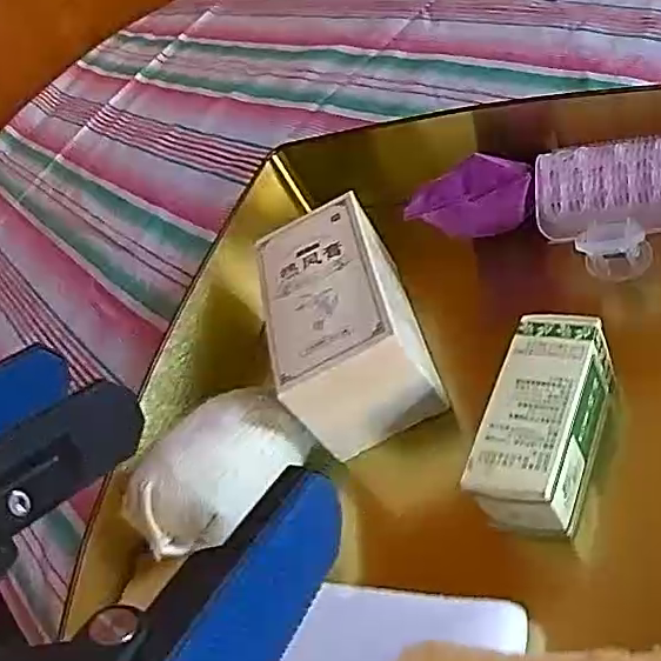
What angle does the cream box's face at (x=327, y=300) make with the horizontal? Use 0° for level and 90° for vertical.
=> 2 degrees.
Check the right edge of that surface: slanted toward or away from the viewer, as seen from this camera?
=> Toward.
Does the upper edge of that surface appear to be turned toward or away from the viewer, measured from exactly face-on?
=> Away.
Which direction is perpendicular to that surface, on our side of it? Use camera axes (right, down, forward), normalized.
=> x=-0.47, y=-0.60, z=-0.65
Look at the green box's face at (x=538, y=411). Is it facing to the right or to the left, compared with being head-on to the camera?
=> Left.
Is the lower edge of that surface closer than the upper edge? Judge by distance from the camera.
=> Yes.
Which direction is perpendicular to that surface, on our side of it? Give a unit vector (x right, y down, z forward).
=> x=-0.42, y=-0.63, z=-0.65
